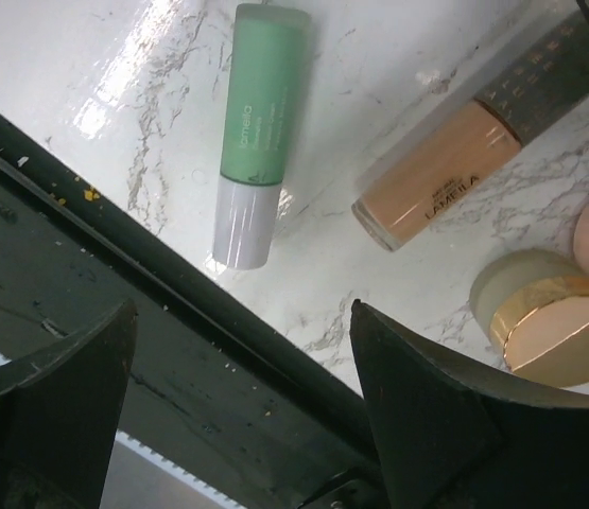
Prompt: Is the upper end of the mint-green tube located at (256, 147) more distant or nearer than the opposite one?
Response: Nearer.

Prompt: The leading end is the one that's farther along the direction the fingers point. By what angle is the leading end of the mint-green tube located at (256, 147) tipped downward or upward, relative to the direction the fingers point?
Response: 68° upward.

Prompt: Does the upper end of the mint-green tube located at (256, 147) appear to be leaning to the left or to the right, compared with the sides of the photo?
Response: To the right.

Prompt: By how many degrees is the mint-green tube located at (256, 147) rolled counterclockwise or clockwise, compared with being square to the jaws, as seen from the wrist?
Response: 9° clockwise.

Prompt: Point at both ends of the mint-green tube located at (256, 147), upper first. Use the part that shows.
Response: (277, 5) and (237, 269)

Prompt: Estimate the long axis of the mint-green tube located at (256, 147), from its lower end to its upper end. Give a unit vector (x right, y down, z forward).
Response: [0.19, -0.88, -0.44]

